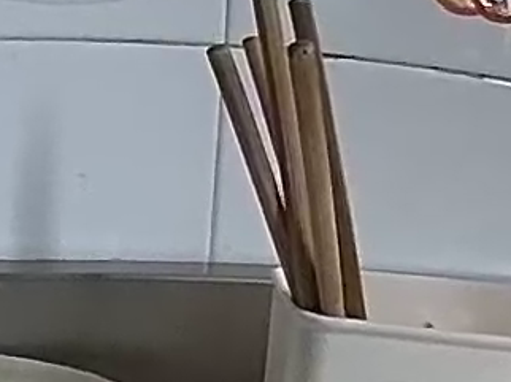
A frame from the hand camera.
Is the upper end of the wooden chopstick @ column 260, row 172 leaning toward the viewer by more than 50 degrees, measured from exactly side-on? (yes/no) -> no
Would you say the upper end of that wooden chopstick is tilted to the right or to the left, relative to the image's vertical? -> left
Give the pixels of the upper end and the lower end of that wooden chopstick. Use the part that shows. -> column 217, row 43 and column 300, row 302
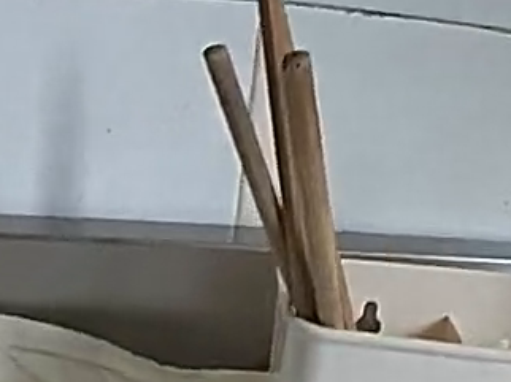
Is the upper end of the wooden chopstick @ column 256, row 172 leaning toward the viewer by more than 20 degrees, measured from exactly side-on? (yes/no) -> yes
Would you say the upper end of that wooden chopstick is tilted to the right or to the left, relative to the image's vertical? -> left
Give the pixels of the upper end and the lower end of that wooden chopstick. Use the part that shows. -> column 213, row 44 and column 299, row 300
